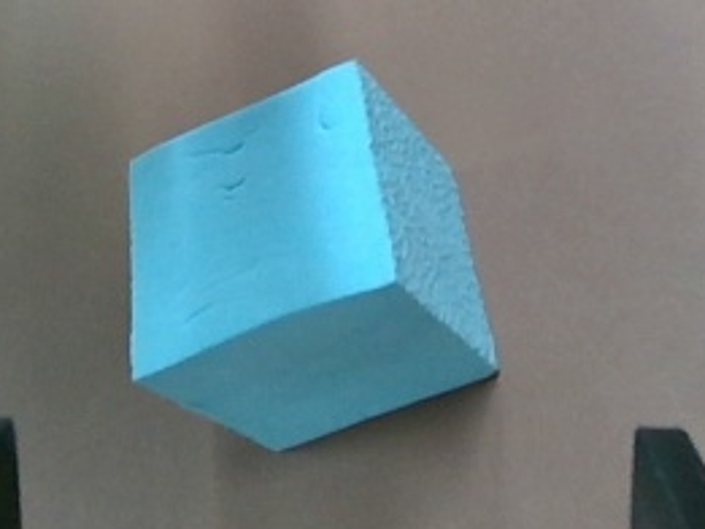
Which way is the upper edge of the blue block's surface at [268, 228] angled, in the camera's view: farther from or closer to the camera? Farther from the camera.
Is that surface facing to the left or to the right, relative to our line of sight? To the left.
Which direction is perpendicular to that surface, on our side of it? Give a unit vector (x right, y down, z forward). (-0.45, -0.35, -0.82)
